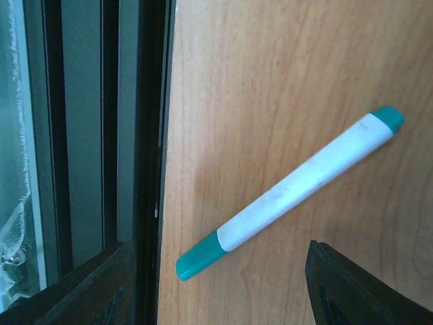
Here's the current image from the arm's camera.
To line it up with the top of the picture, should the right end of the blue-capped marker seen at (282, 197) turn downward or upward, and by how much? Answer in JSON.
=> {"turn": "down", "degrees": 37}
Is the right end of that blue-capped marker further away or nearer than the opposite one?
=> Nearer.
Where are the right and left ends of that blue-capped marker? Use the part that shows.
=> (397, 111) and (177, 274)
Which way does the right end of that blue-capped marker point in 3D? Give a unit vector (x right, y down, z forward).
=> x=0.73, y=-0.63, z=-0.29
